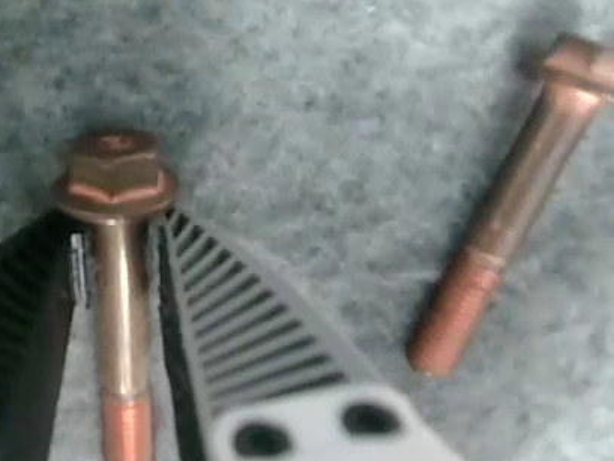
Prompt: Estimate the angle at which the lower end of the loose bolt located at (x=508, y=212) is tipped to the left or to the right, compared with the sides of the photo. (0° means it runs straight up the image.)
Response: left by 28 degrees

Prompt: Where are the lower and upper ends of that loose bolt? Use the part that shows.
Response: (x=422, y=373) and (x=597, y=42)

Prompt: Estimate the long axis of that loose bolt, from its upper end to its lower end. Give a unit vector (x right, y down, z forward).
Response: [-0.42, 0.88, 0.24]

